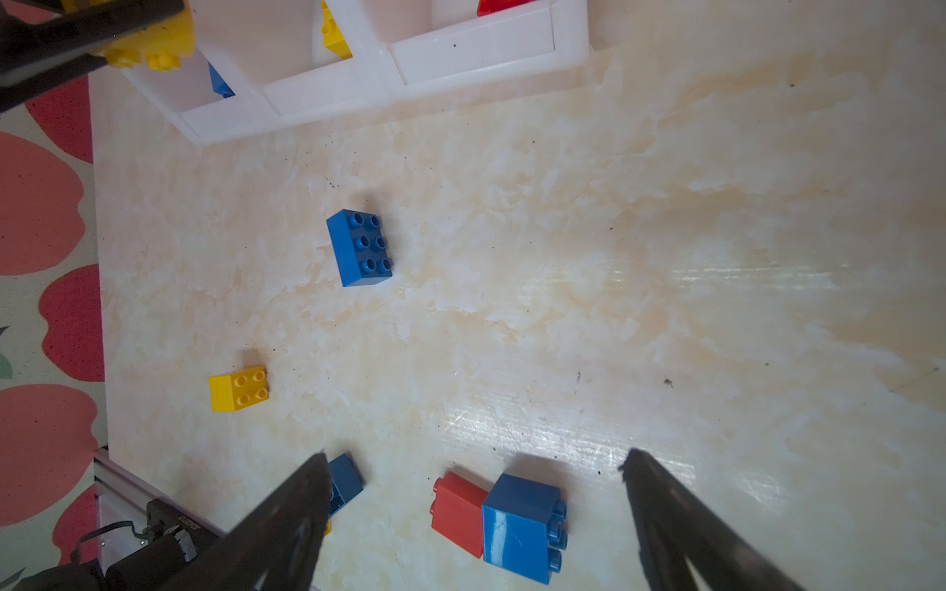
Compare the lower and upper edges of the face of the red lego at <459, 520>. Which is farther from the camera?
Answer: the lower edge
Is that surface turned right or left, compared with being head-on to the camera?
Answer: left
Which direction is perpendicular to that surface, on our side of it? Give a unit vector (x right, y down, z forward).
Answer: x=-0.47, y=0.08, z=-0.88
